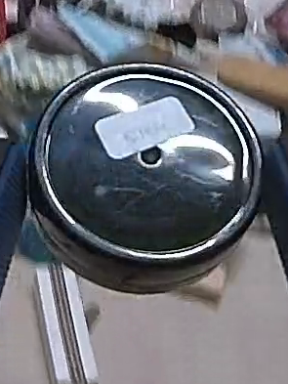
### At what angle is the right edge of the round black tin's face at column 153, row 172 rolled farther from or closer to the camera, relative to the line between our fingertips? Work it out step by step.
Normal (right, down, forward): (0.04, -0.46, -0.89)
Line between the fingertips: (1.00, 0.00, 0.02)
Result: 1 degree farther.

